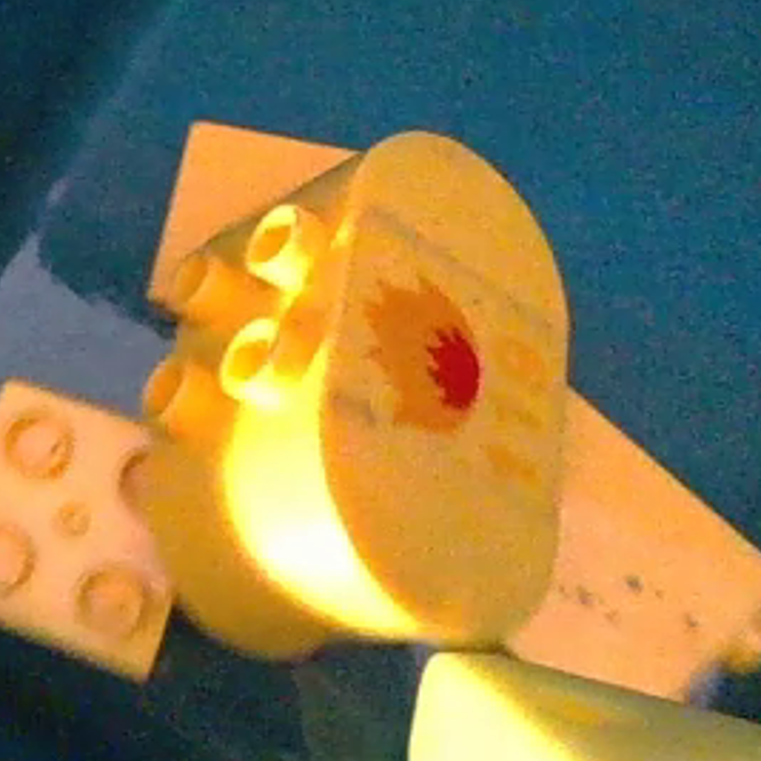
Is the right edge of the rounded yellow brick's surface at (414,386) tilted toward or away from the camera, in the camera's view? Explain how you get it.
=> Normal (right, down, forward): [0.69, -0.20, -0.69]
Result: away
